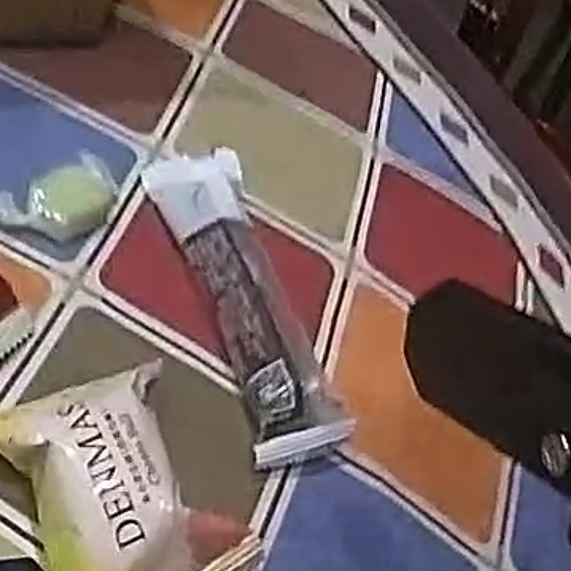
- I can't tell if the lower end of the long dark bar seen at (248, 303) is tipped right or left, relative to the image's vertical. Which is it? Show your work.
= Ends: lower (313, 463); upper (172, 149)
Result: right
